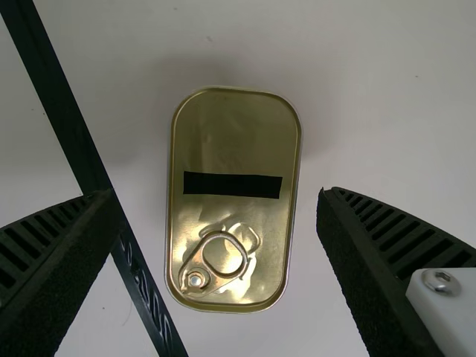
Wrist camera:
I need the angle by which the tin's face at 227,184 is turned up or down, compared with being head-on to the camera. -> 11° down.
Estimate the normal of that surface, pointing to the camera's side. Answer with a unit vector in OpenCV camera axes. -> [0.01, 0.17, -0.99]
